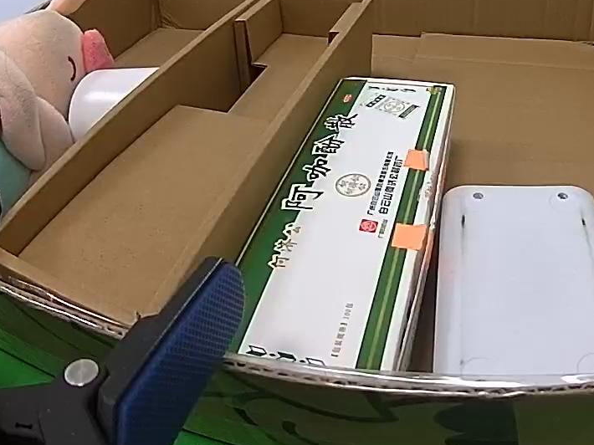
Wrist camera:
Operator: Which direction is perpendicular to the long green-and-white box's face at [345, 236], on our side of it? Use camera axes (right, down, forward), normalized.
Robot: [-0.13, -0.70, -0.70]
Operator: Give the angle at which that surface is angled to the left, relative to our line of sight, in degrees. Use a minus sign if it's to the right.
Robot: 6
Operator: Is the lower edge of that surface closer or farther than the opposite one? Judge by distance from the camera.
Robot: Closer
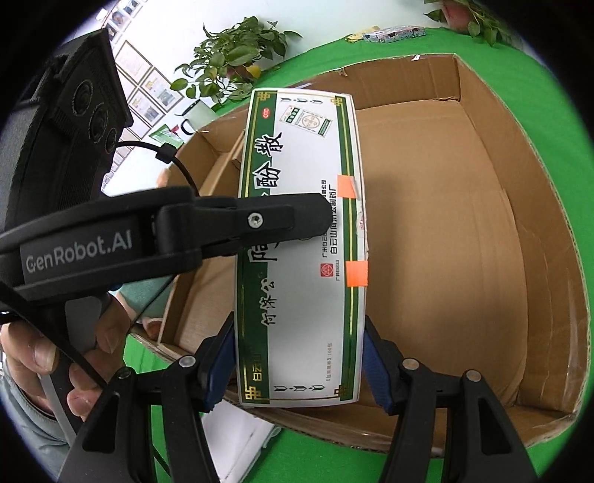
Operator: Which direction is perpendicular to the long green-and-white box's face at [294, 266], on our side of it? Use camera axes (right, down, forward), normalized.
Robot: [0.07, -0.18, -0.98]
